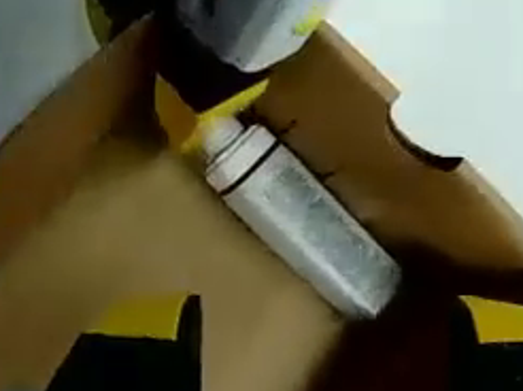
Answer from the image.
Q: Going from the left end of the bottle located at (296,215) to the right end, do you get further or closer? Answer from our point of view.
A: Further.
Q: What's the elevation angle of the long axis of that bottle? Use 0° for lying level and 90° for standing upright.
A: 2°.
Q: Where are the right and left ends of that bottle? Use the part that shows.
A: (388,302) and (207,123)
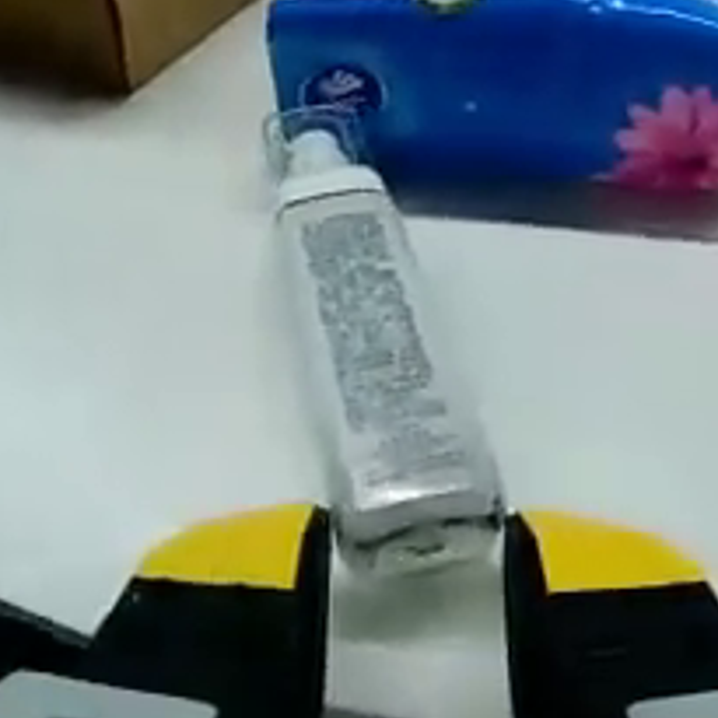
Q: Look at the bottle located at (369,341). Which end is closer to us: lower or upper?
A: Lower.
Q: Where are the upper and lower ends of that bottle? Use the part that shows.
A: (308,108) and (433,572)
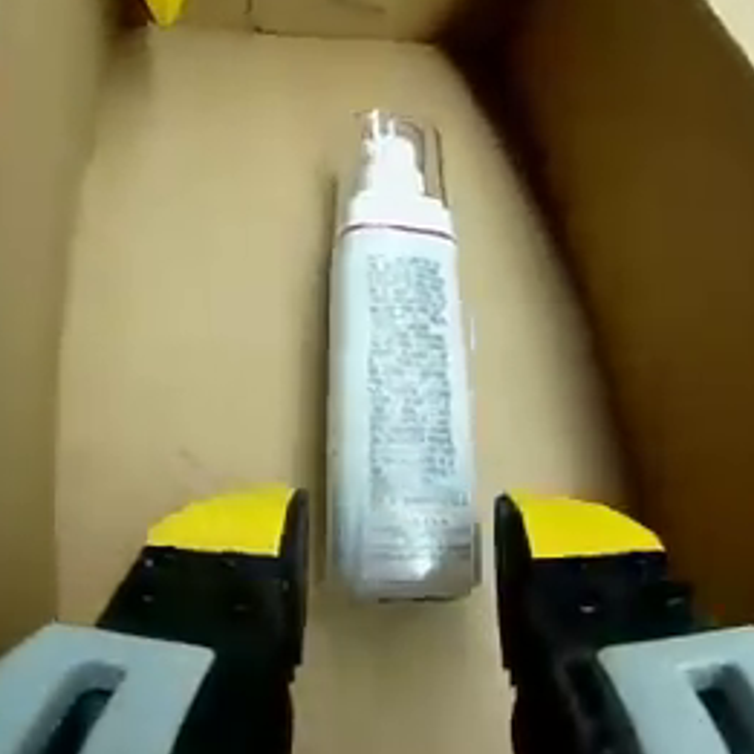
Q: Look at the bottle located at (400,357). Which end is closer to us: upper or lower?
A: Lower.
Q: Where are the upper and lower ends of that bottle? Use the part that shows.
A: (392,113) and (406,598)
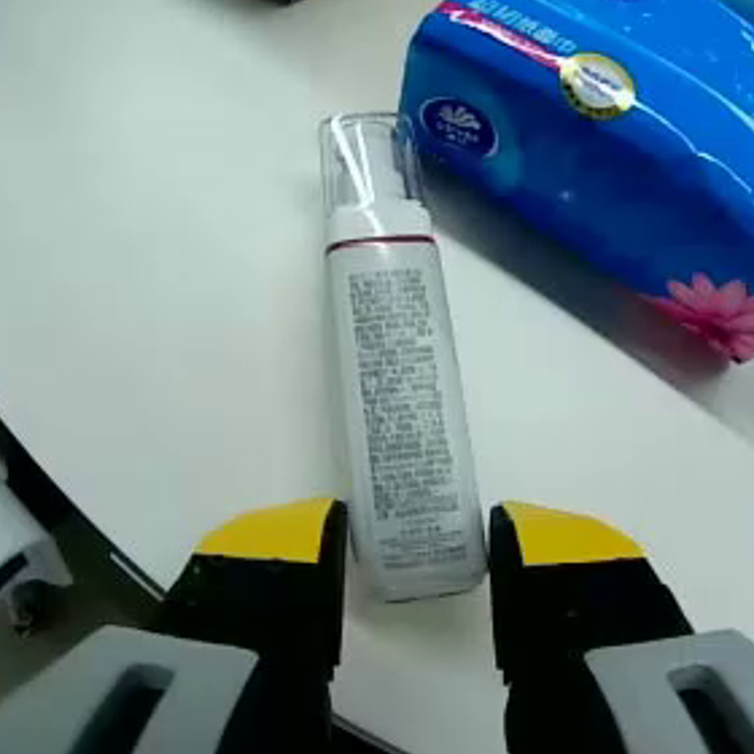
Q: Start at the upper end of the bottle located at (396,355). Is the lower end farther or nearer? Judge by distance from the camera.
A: Nearer.
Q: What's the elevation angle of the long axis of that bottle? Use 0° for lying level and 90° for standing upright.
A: 1°.
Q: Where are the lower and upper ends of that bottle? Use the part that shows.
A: (432,596) and (362,113)
